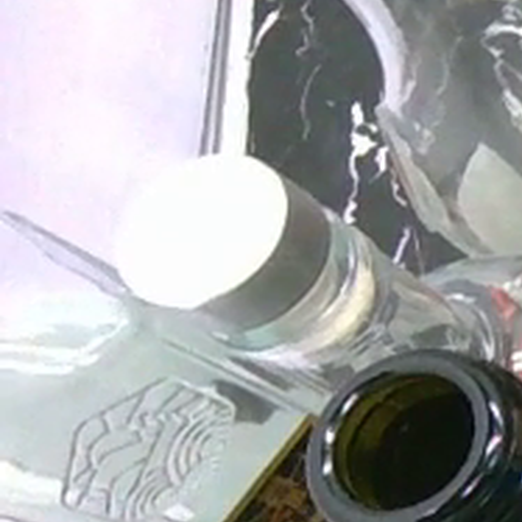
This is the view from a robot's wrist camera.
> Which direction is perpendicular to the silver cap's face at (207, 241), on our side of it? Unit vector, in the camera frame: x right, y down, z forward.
x=-0.58, y=-0.41, z=-0.70
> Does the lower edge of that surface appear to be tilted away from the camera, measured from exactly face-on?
no
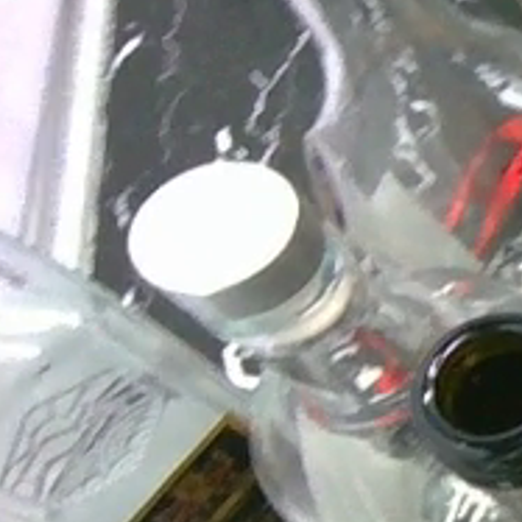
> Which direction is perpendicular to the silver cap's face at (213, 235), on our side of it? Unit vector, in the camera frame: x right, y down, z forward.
x=-0.44, y=-0.48, z=-0.76
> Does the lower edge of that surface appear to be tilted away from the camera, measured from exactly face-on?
no
